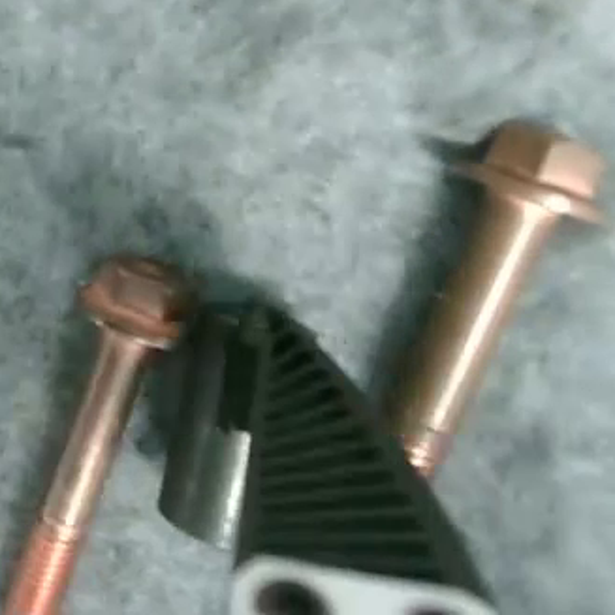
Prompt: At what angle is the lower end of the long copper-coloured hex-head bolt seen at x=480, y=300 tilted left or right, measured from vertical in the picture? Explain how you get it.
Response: Ends: lower x=403, y=463; upper x=558, y=132
Result: Left by 25°

